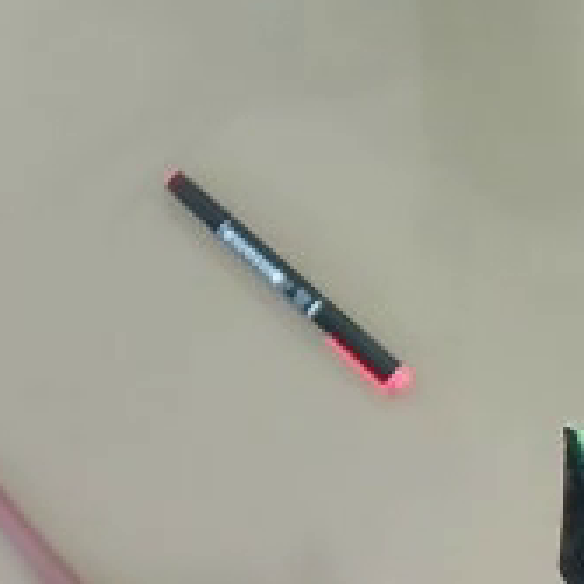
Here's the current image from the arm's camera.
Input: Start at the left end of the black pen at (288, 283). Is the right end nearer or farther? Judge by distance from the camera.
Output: nearer
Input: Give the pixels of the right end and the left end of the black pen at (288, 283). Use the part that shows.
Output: (406, 391) and (170, 176)
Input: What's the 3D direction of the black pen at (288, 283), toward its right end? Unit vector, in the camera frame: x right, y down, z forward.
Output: (0.73, 0.66, -0.17)
